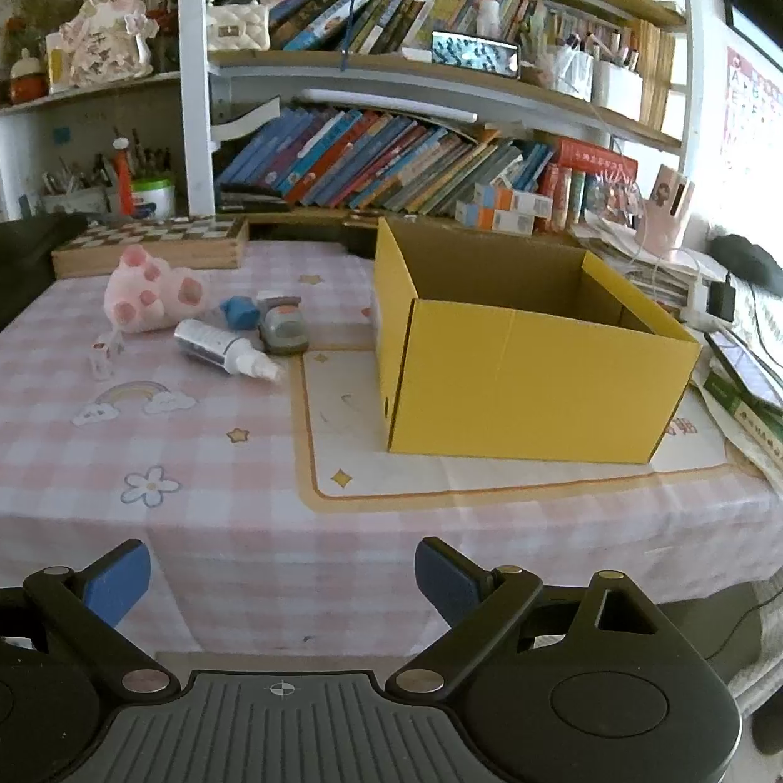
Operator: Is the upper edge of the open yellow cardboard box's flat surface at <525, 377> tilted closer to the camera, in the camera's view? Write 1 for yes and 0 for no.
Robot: 1
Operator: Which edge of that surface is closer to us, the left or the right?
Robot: the left edge
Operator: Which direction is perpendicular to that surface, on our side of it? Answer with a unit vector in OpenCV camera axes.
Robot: x=0.09, y=0.57, z=-0.82
